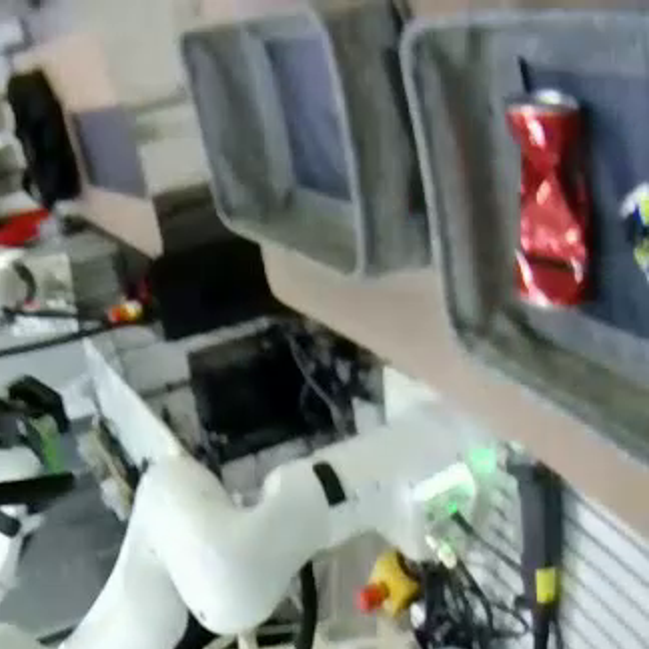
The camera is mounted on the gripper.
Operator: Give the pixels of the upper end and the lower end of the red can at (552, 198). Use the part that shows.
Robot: (545, 89) and (551, 307)
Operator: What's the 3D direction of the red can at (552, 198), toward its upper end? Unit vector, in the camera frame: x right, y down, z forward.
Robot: [-0.06, -0.91, -0.40]
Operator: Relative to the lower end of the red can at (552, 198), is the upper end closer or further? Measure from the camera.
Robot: closer
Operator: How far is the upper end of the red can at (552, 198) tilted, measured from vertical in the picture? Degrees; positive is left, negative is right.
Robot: 2
